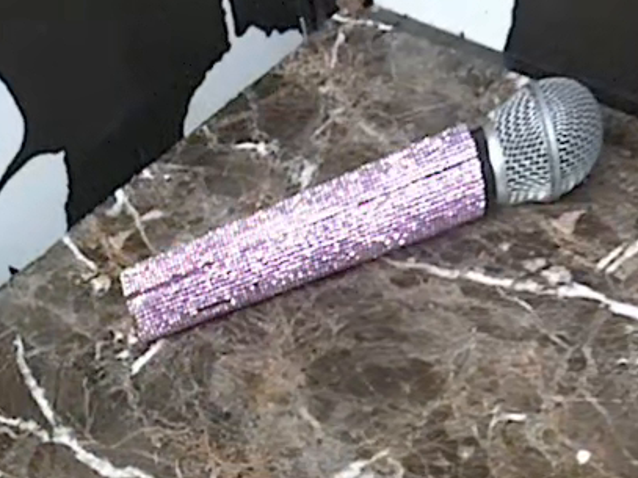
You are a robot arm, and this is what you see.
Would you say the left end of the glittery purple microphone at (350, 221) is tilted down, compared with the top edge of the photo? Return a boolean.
true
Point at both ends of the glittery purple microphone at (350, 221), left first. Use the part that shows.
(129, 312) and (602, 117)
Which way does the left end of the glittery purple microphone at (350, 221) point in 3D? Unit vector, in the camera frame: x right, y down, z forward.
x=-0.95, y=0.32, z=0.02
